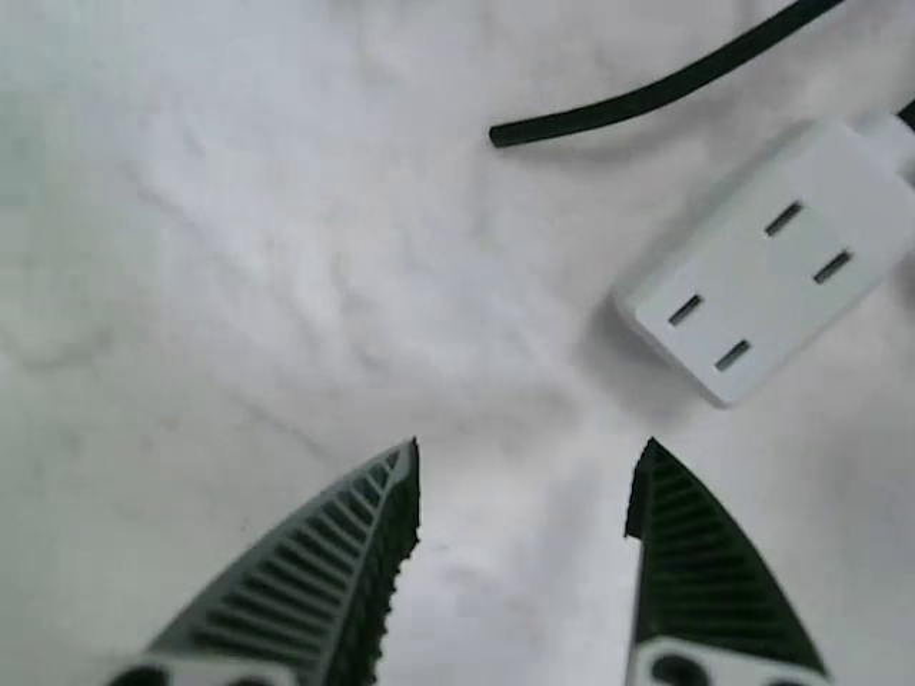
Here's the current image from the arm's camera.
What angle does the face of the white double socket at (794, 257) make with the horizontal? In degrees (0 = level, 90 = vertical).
6°
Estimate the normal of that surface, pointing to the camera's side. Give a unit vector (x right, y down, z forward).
(-0.14, 0.21, -0.97)
